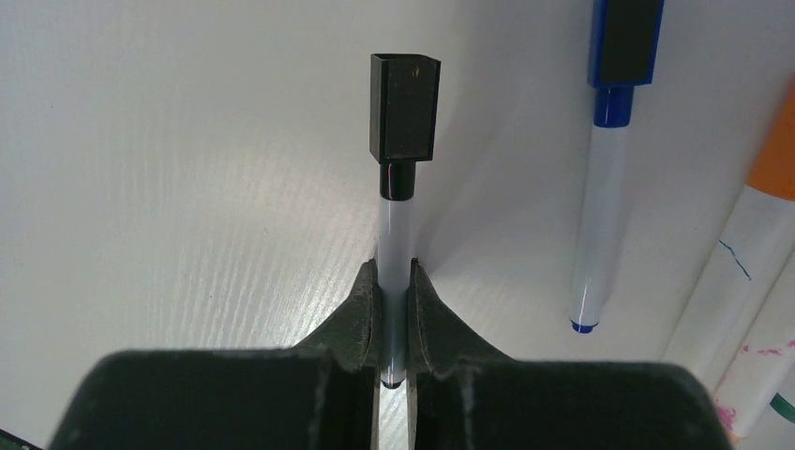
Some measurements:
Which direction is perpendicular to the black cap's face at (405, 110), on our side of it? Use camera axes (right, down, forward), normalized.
x=0.17, y=0.44, z=-0.88
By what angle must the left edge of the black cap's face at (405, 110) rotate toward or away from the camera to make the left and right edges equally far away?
turn it away from the camera by 11°
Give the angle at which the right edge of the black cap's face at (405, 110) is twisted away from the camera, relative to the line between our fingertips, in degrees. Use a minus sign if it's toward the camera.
10
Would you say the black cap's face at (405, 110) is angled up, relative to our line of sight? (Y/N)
N
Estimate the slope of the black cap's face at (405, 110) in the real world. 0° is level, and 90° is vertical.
24°
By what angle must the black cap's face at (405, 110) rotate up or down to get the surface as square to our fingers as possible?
turn it down by 25°
